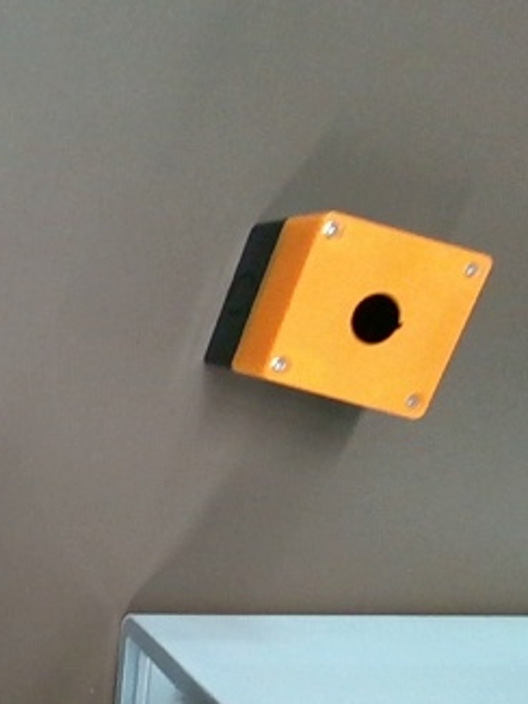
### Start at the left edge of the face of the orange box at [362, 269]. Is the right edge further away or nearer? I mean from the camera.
further away

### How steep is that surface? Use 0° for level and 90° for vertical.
1°

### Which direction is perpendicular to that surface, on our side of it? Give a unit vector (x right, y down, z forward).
(0.44, 0.10, -0.89)

